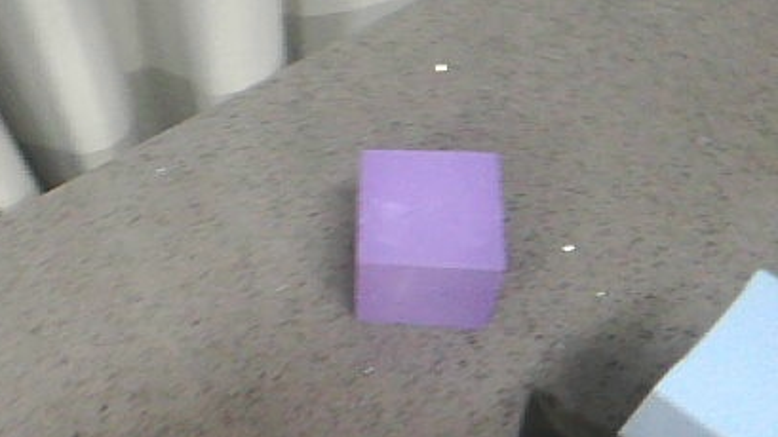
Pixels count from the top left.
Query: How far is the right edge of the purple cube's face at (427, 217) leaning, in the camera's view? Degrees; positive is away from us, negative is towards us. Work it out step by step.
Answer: Normal (right, down, forward): [0.07, -0.52, -0.85]
Result: 7
